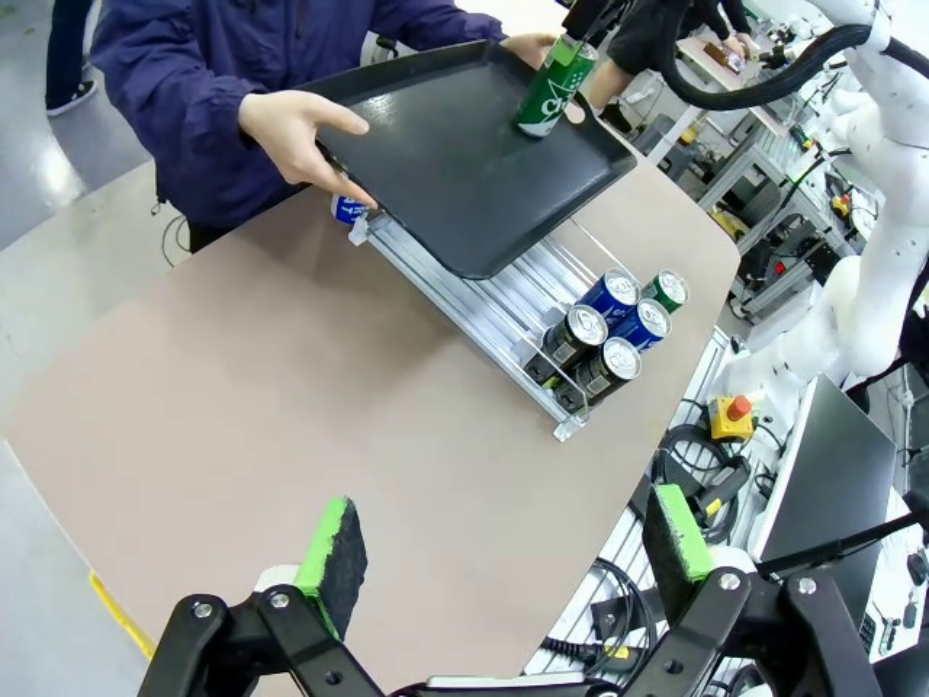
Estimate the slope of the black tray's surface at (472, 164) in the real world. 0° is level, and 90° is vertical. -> 5°
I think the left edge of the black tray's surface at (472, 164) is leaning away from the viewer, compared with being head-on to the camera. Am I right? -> No
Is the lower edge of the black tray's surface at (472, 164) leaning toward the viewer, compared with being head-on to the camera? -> Yes
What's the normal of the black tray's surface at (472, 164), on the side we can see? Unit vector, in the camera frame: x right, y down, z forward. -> x=0.42, y=-0.41, z=-0.81
